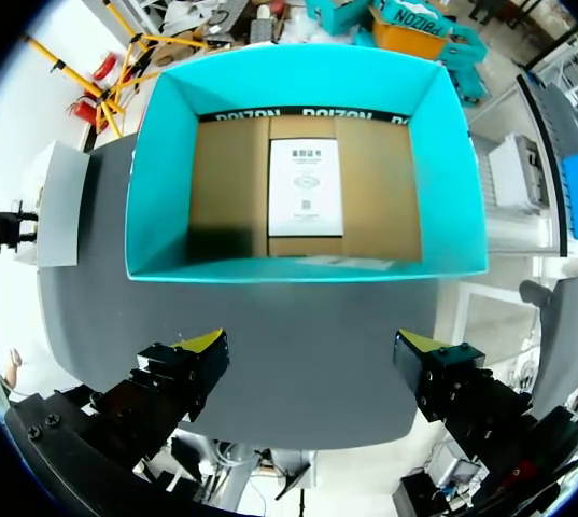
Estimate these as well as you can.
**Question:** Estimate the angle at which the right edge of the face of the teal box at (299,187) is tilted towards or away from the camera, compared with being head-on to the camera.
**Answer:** 3 deg towards the camera

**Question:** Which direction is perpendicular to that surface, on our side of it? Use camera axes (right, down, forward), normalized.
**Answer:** (-0.09, 0.03, -1.00)

